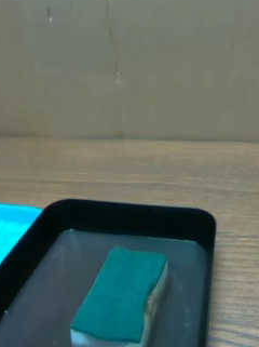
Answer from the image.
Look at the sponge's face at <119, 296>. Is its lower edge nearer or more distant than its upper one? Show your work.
Normal (right, down, forward): (-0.08, -0.88, -0.48)
Result: Nearer.
